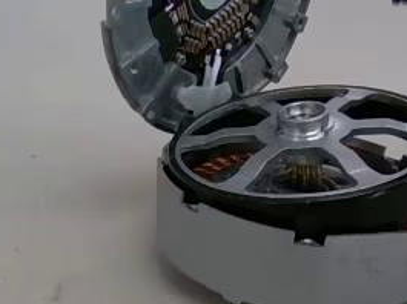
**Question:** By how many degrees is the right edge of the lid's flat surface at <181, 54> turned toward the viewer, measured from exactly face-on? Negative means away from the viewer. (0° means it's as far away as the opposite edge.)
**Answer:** -32

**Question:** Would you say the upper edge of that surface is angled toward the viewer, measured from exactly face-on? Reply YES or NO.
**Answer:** YES

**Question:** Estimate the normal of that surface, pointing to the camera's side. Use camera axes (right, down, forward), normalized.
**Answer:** [0.55, 0.30, -0.78]

